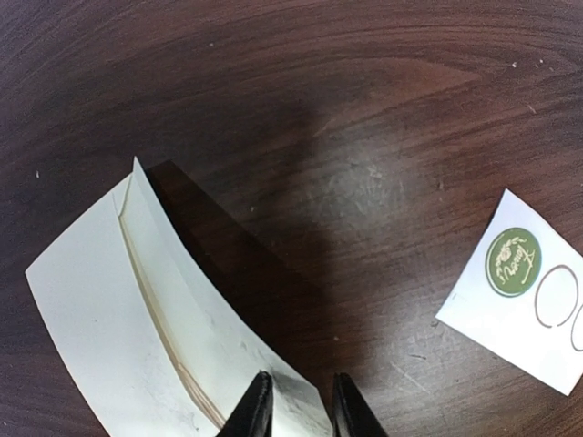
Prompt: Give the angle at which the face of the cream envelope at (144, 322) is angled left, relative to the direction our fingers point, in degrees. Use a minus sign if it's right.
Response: 6

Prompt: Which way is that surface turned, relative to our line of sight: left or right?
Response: left

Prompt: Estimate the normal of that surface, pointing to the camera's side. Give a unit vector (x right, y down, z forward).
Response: [-0.13, -0.02, -0.99]

